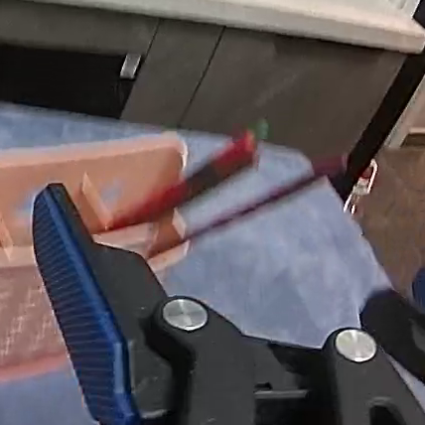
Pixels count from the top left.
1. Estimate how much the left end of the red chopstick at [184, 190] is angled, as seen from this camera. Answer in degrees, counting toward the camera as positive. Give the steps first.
Ends: left [106, 231]; right [260, 145]
Axis, right to left (right, down, forward): [-0.82, 0.41, 0.40]
Result: -25
